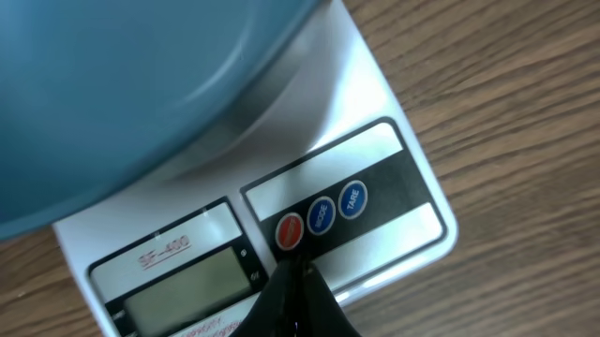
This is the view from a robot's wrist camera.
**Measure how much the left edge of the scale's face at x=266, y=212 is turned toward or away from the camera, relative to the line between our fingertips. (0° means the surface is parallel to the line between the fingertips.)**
2 degrees away

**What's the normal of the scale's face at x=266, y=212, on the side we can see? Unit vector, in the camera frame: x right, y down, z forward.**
(-0.03, 0.00, -1.00)

